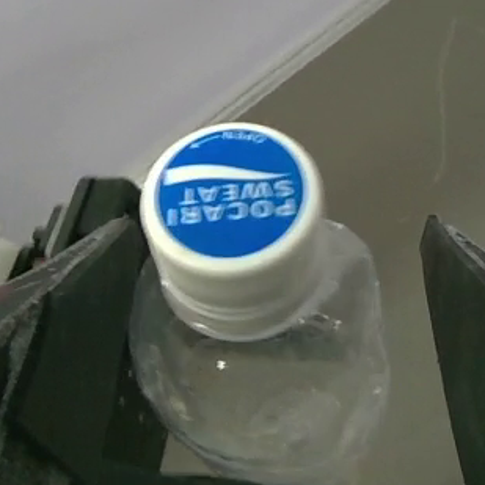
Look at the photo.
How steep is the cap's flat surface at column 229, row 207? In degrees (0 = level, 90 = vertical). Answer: 9°.
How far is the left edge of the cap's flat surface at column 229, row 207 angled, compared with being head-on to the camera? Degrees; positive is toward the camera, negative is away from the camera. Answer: -11
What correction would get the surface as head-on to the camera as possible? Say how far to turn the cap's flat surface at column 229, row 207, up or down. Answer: Turn it down by 27°.
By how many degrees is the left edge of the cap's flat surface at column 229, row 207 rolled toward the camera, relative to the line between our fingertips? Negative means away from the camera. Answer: -5
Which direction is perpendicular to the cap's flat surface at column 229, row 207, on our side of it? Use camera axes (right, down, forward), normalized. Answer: (-0.15, -0.40, -0.91)
